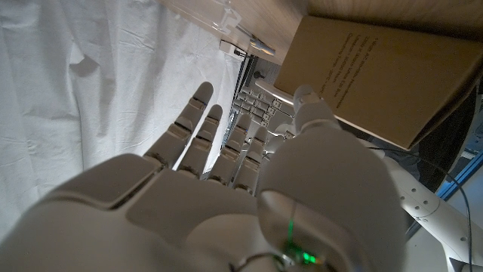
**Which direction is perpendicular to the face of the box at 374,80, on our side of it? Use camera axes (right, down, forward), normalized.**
[-0.66, 0.00, -0.75]

